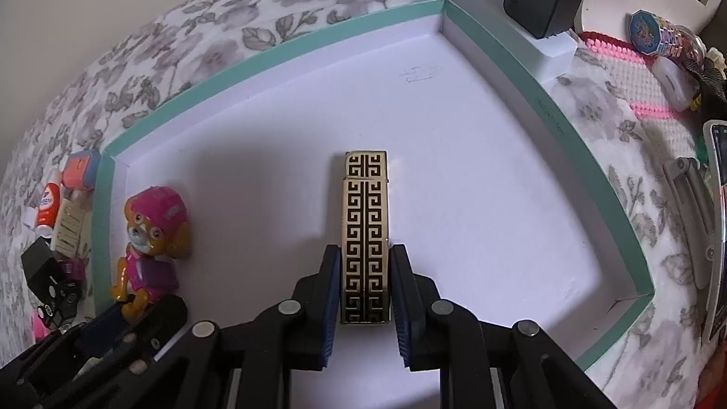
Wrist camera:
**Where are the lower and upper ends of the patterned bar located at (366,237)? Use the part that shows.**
(364,323) and (368,151)

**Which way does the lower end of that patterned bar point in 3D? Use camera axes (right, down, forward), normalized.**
[-0.02, 0.95, -0.32]

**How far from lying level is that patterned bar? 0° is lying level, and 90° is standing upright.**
1°

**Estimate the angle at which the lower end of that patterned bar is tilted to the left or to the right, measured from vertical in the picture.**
Left by 1°

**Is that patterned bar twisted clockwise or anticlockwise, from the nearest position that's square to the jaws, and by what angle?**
Clockwise by 2°

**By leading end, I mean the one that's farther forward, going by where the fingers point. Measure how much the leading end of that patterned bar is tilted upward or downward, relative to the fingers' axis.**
Up by 51°

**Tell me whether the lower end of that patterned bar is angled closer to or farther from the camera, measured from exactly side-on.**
Closer

